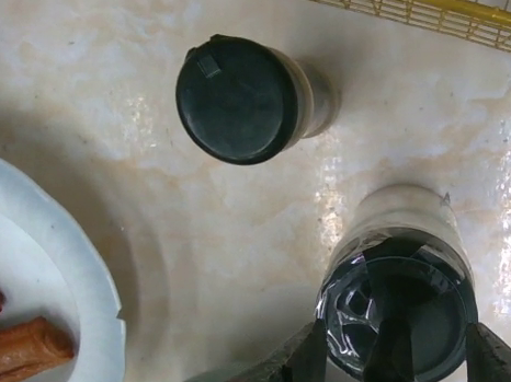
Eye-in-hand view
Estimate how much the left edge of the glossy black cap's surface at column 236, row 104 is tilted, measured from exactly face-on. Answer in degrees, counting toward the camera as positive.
-18

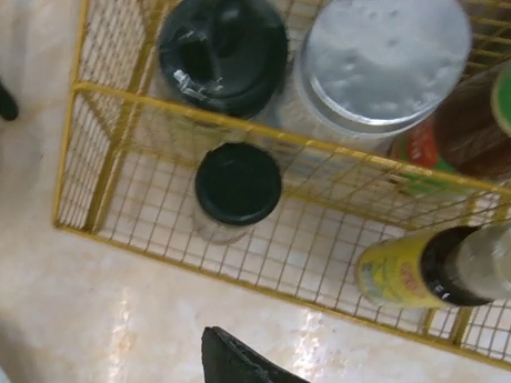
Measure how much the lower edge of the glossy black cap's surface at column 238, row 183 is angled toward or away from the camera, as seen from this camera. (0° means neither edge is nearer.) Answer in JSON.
{"direction": "toward", "degrees": 6}

